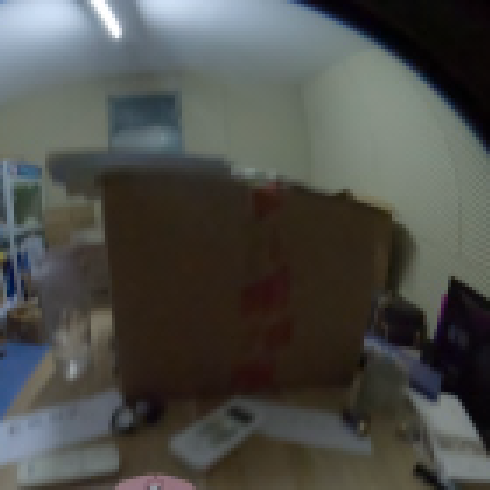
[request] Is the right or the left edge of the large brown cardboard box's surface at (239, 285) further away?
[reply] the right edge
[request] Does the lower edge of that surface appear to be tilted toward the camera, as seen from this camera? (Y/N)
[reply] N
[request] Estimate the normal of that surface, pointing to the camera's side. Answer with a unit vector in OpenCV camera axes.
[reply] (0.36, 0.11, -0.93)
